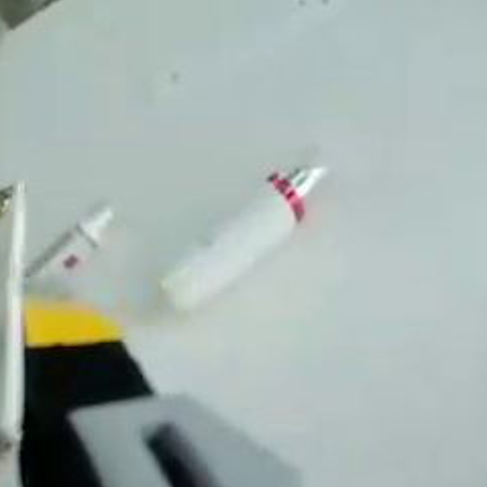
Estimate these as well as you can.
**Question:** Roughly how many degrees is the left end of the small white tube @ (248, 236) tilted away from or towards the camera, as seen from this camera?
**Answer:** Towards by 4°

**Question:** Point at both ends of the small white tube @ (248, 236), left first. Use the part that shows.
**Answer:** (169, 301) and (320, 164)

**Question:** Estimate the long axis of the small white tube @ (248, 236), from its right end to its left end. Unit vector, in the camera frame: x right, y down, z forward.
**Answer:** [-0.77, 0.64, -0.04]

